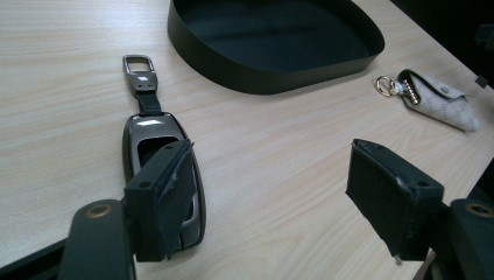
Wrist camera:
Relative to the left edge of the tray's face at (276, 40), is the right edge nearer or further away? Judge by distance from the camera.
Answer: further away
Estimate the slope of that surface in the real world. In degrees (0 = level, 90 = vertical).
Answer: 1 degree
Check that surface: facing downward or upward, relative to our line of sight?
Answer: up
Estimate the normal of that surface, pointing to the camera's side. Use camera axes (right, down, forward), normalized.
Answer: x=0.35, y=-0.52, z=-0.78
